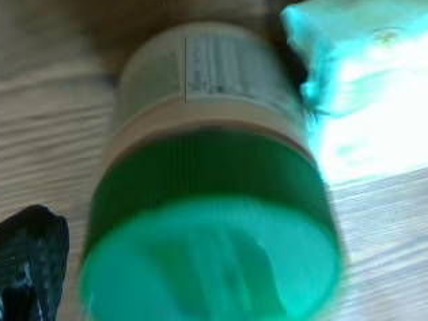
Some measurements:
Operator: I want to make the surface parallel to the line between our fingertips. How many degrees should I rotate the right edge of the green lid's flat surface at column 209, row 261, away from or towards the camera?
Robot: Turn it towards the camera by 5 degrees
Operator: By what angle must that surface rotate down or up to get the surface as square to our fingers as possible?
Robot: Turn it up by 4 degrees
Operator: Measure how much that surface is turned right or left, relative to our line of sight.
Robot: Right by 2 degrees
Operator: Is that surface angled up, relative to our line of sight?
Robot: Nope
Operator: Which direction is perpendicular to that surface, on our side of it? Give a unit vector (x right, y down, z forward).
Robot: x=0.02, y=0.65, z=-0.76
